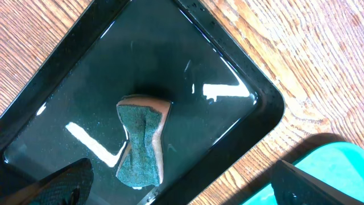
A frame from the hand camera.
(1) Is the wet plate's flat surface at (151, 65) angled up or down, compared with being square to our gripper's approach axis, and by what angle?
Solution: Up by 11°.
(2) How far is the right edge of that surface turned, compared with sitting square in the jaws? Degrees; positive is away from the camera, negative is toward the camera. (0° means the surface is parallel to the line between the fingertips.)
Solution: 3
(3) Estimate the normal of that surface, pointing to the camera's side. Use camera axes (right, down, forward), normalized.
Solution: (0.06, 0.26, -0.96)
